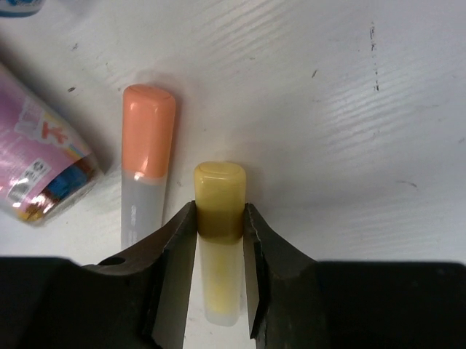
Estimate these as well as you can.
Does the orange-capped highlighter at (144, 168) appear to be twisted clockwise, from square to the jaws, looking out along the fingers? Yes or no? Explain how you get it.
Ends: upper (150, 85); lower (138, 249)
Axis, lower to upper (right, down, forward): [0.23, -0.80, -0.55]
Fingers: [0.01, -0.77, 0.64]
Result: Yes.
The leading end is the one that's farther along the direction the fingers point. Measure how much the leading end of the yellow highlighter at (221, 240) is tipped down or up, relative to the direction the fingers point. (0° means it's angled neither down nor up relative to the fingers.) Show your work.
Ends: upper (220, 162); lower (222, 326)
Axis, lower to upper (right, down, forward): [0.01, -0.87, -0.50]
Fingers: [0.01, -0.77, 0.64]
Result: Up by 70 degrees.
